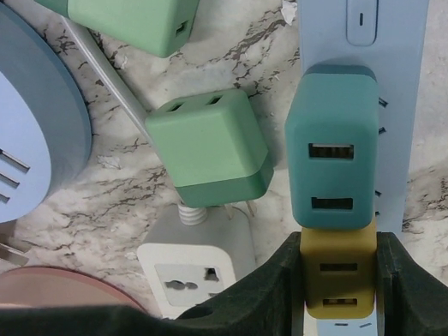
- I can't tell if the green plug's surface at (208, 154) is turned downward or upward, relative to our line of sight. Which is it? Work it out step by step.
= Normal (right, down, forward): x=-0.31, y=0.48, z=-0.82
Result: down
